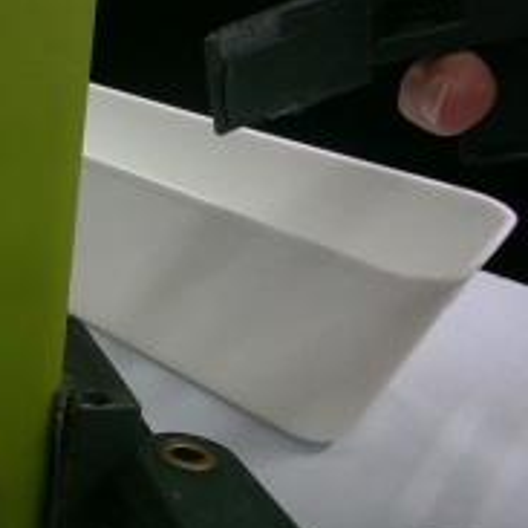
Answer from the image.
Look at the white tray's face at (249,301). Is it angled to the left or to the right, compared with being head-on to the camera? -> left
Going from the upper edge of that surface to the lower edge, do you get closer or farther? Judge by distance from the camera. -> farther
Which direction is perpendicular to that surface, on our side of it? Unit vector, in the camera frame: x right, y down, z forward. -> (-0.41, 0.37, -0.83)
